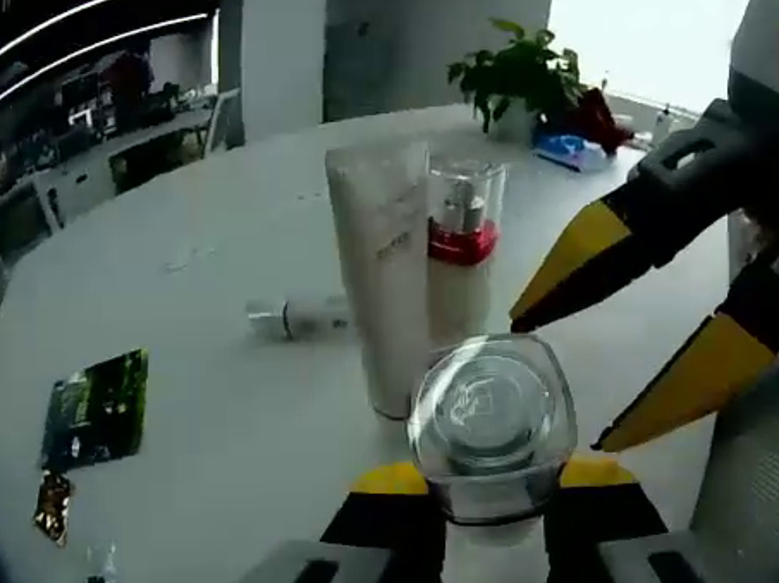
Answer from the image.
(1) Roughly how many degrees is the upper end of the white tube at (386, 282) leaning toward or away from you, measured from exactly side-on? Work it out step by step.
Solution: Ends: upper (381, 143); lower (402, 420)
Axis, lower to upper (right, down, forward): [-0.07, -0.84, -0.53]
Result: Toward by 36°
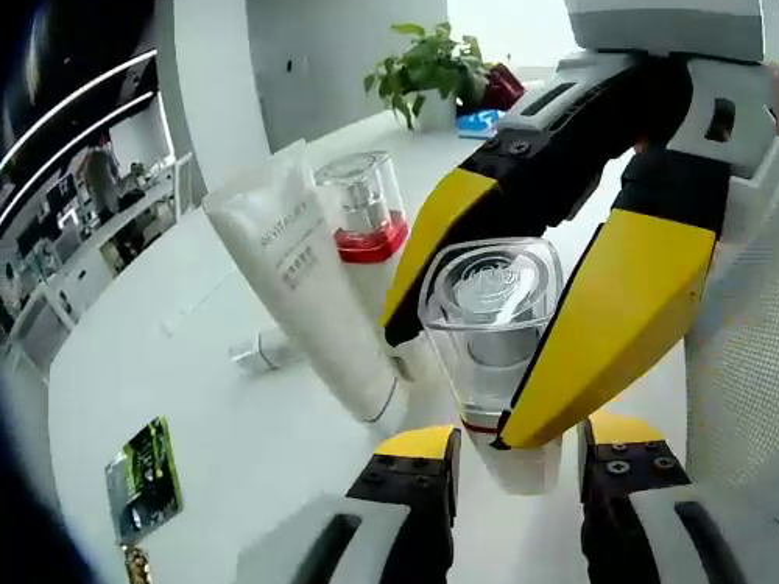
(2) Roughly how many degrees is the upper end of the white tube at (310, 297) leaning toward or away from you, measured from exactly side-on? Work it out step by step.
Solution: Ends: upper (252, 163); lower (390, 420)
Axis, lower to upper (right, down, forward): [-0.32, -0.77, -0.56]
Result: Toward by 35°
